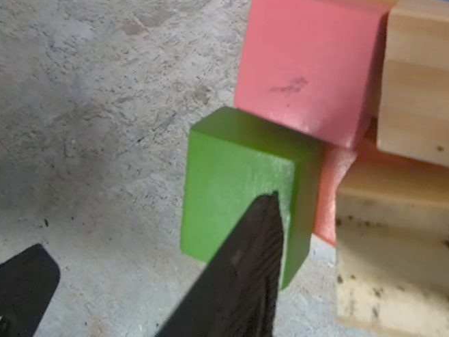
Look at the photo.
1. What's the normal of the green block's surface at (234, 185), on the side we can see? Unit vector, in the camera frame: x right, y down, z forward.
[-0.53, 0.39, -0.75]
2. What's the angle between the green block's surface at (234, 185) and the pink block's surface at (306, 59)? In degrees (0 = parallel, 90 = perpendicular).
2 degrees
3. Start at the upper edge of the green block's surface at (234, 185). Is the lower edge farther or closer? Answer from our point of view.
farther
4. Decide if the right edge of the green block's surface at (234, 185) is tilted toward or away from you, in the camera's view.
toward
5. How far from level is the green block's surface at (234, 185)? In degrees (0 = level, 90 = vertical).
1 degree
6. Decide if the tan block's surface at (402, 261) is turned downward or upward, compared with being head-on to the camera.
down
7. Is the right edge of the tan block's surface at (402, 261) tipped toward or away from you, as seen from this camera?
toward
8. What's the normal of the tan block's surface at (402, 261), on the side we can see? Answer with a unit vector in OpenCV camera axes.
[-0.52, 0.42, -0.74]
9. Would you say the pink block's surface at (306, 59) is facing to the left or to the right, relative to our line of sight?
left
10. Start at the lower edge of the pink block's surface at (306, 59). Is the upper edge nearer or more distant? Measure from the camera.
nearer
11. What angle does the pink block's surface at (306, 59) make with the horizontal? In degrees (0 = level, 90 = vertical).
2 degrees
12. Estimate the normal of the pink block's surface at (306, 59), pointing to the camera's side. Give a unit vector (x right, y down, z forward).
[-0.53, 0.37, -0.76]
